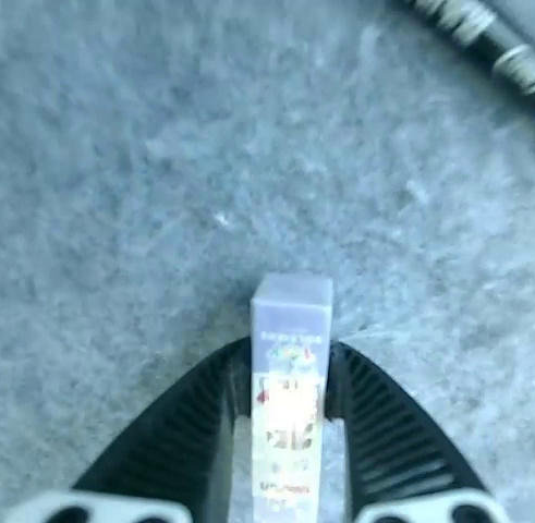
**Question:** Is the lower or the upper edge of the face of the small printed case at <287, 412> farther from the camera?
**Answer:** lower

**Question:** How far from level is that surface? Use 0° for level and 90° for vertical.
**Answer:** 6°

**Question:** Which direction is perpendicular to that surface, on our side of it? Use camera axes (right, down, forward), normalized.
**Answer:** (-0.14, 0.36, -0.92)

